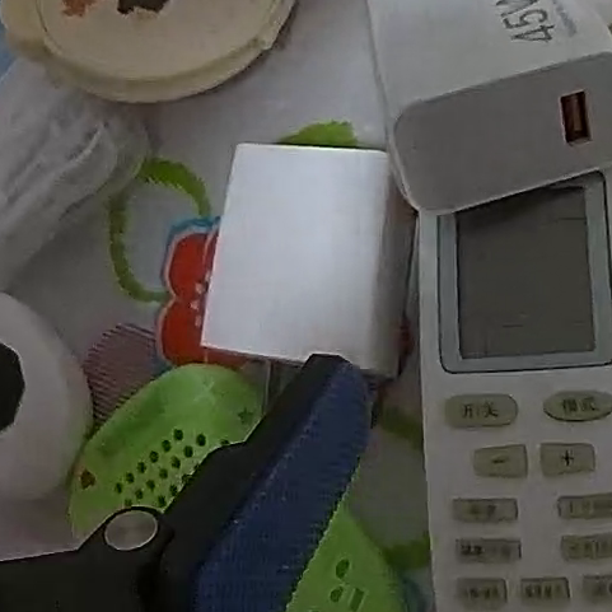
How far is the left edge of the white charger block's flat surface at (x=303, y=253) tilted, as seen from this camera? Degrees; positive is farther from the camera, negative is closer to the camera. 24
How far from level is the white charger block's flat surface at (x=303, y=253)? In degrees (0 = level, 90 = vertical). 1°
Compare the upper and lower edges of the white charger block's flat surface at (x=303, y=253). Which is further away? Upper
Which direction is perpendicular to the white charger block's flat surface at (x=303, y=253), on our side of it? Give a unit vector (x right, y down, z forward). (-0.40, -0.17, -0.90)
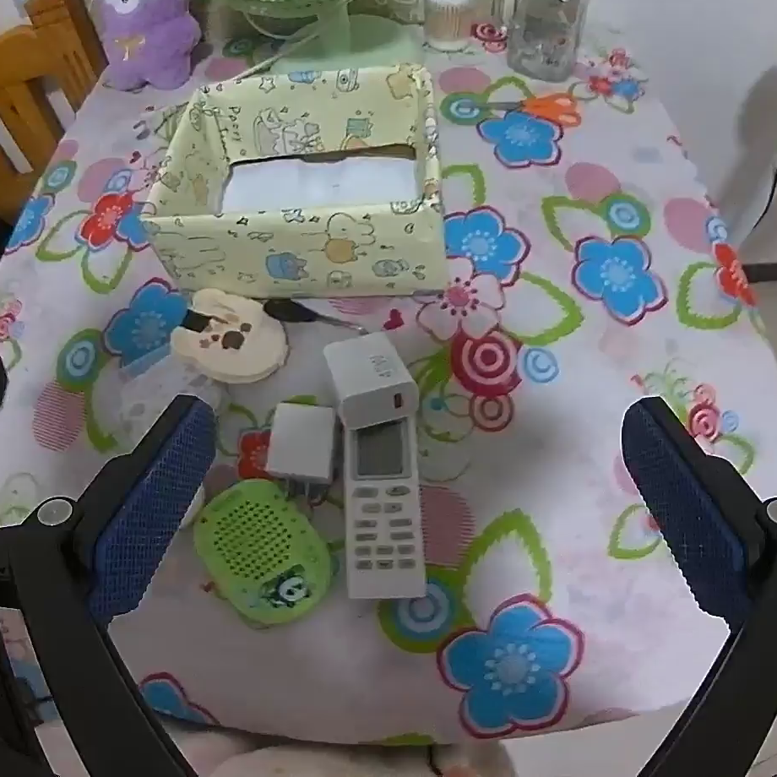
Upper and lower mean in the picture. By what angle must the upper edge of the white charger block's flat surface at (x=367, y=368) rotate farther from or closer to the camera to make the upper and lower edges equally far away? Turn it closer to the camera by 51°
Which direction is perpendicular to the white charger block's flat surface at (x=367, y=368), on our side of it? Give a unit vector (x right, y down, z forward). (-0.11, -0.75, -0.65)
